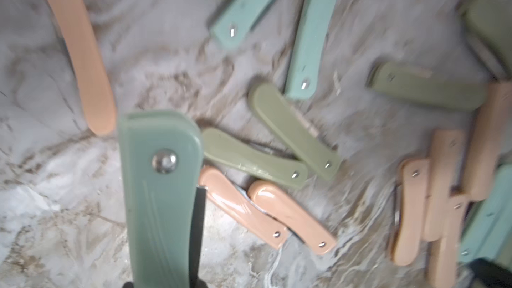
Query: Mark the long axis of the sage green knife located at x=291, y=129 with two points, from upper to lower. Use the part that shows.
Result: x=252, y=88 and x=335, y=175
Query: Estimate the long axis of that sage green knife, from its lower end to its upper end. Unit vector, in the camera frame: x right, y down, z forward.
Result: [-0.64, -0.62, -0.46]
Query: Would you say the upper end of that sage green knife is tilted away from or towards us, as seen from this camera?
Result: Towards
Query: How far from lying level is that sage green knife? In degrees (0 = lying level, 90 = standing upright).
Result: 0 deg
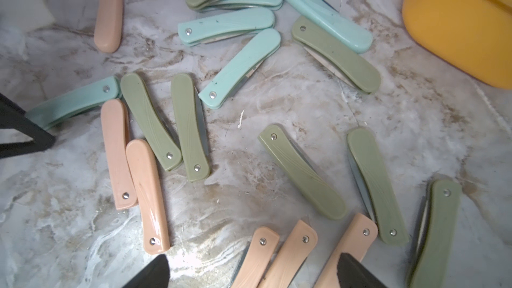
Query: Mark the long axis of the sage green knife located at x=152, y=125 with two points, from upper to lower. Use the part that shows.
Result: x=125, y=74 and x=174, y=168
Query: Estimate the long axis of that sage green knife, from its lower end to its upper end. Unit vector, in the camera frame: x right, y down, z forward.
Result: [-0.52, -0.84, 0.15]
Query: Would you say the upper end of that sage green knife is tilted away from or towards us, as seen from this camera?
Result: Away
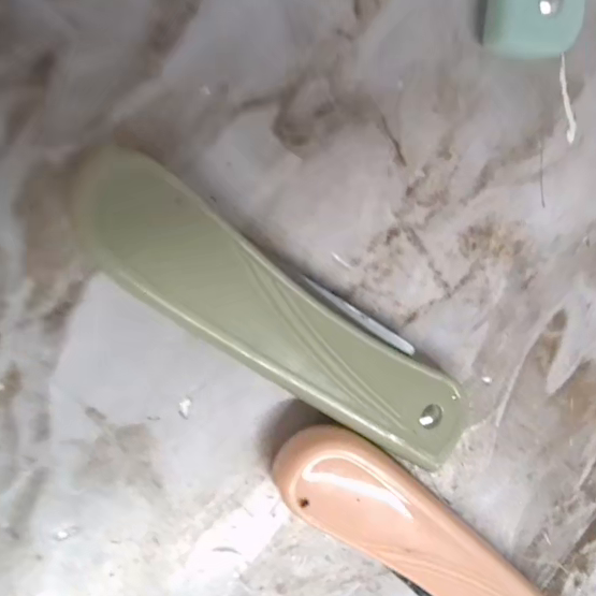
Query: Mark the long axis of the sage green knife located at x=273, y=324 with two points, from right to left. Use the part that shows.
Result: x=453, y=448 and x=73, y=186
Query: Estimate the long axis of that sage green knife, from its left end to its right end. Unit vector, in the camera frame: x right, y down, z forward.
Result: [0.76, 0.52, 0.38]
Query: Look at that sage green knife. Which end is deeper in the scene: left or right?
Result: Right
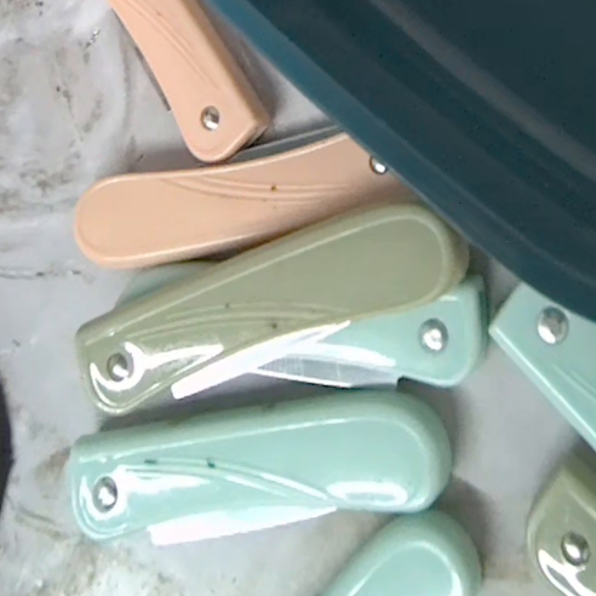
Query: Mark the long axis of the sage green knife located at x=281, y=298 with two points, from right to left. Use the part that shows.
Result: x=461, y=232 and x=80, y=373
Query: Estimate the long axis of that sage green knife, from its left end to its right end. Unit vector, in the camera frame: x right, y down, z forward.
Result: [0.86, -0.26, -0.44]
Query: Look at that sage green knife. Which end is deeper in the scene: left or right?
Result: Left
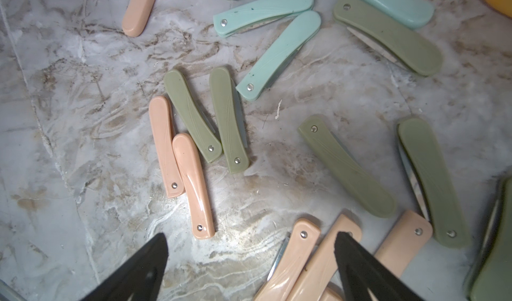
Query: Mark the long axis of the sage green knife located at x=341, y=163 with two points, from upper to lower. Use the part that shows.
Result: x=304, y=121 and x=389, y=216
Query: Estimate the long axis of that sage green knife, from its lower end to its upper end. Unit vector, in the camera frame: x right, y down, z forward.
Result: [-0.65, -0.75, 0.11]
